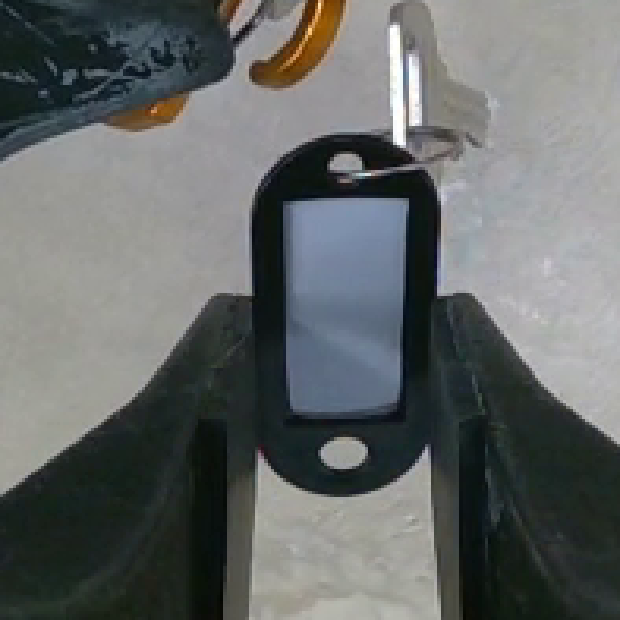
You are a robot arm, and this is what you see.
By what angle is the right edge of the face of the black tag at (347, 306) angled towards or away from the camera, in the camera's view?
5° away from the camera
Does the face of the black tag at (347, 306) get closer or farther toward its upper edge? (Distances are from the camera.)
closer
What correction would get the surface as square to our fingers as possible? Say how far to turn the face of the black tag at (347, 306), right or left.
turn it 6° left
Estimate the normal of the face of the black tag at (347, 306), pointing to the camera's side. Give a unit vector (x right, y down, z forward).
x=0.06, y=0.48, z=-0.87
